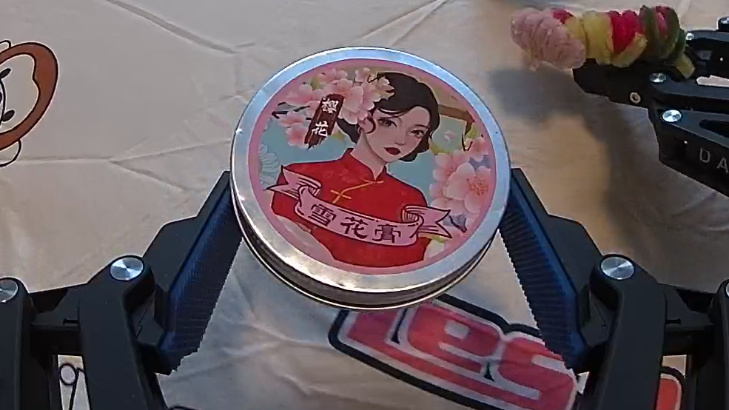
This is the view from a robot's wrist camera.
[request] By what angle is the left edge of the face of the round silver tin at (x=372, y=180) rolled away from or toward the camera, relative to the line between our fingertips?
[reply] Toward the camera by 4 degrees
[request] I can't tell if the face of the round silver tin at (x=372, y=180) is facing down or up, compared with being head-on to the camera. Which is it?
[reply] Up
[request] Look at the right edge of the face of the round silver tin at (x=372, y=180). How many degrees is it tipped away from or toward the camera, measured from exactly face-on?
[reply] Away from the camera by 6 degrees
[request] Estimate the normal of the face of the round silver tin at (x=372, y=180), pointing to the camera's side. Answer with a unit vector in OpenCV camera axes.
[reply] (0.07, -0.39, -0.92)
